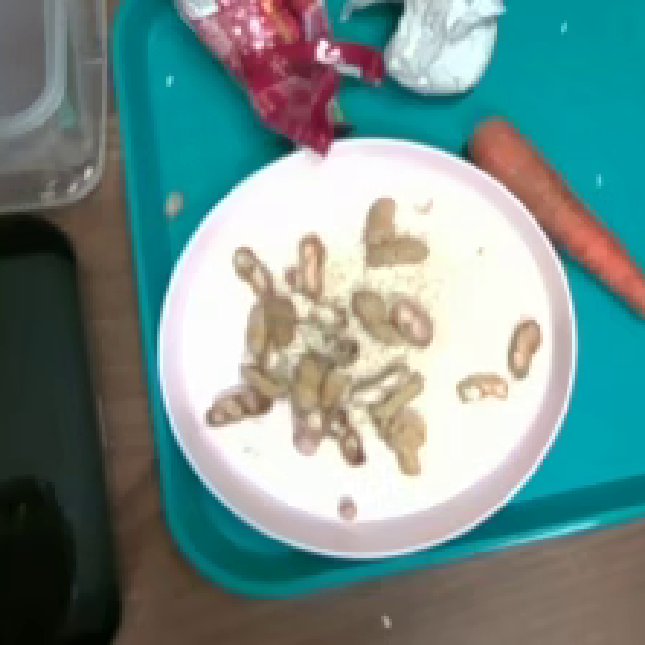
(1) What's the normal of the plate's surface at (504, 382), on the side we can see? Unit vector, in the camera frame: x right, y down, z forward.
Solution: x=-0.02, y=-0.04, z=-1.00
